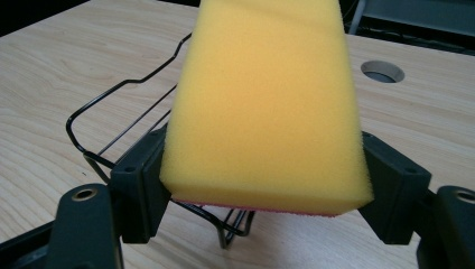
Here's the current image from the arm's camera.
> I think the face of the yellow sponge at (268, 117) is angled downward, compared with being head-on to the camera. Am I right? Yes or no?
no
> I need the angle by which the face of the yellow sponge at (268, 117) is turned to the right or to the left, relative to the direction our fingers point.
right by 1 degree
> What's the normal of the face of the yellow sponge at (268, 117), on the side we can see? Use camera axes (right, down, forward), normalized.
(0.02, -0.41, -0.91)
